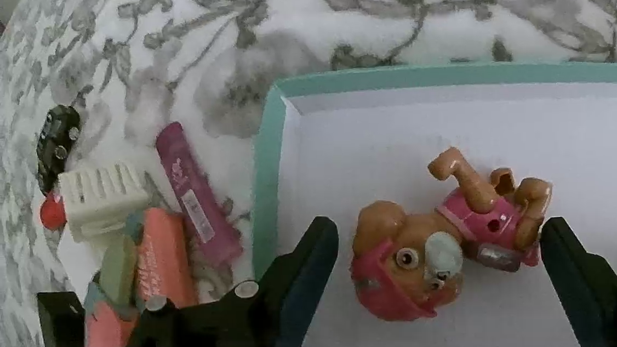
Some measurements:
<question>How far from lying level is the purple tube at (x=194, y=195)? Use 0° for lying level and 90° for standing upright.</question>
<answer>0 deg</answer>
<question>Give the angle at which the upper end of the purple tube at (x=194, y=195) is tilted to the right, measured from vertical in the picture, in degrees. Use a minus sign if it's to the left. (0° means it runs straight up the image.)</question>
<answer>-25</answer>
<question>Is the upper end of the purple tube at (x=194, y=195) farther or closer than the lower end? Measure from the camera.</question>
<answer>farther</answer>
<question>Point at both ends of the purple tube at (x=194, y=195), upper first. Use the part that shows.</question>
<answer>(x=165, y=126) and (x=229, y=261)</answer>
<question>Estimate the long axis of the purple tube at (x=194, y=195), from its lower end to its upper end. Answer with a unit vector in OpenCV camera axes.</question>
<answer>(-0.55, -0.76, 0.35)</answer>
